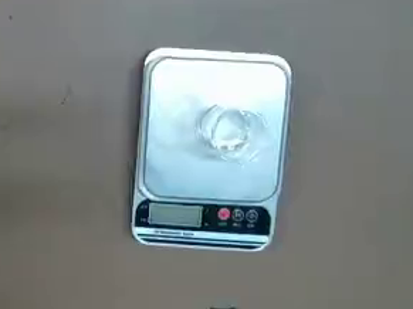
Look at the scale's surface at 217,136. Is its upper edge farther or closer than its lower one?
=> Closer
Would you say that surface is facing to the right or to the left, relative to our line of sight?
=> Right
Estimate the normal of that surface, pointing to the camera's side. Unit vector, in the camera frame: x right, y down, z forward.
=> (0.20, 0.18, -0.96)
